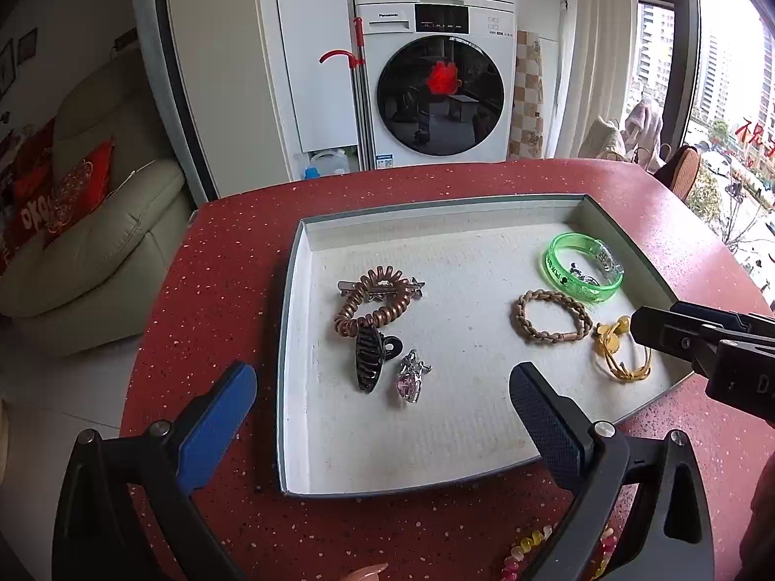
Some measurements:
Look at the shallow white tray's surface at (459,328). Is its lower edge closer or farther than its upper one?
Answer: Closer
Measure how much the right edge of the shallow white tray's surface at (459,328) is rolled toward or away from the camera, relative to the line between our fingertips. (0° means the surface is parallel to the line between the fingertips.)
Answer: Toward by 5°
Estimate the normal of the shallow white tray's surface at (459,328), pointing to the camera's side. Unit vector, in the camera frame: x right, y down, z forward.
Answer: (-0.07, -0.66, -0.75)
